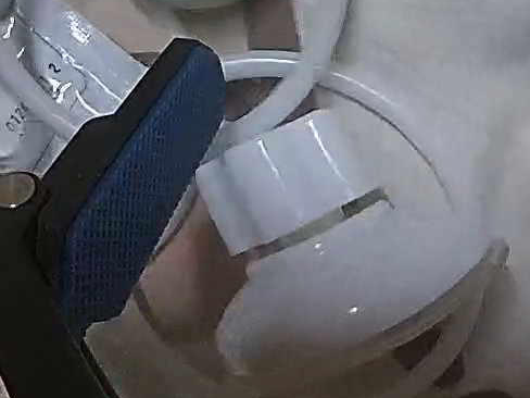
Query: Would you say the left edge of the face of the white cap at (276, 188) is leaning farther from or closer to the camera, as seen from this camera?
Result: Farther from the camera
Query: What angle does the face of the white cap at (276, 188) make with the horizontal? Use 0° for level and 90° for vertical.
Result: 1°
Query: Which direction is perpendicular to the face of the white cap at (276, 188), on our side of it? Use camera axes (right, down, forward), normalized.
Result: x=-0.29, y=0.14, z=-0.95
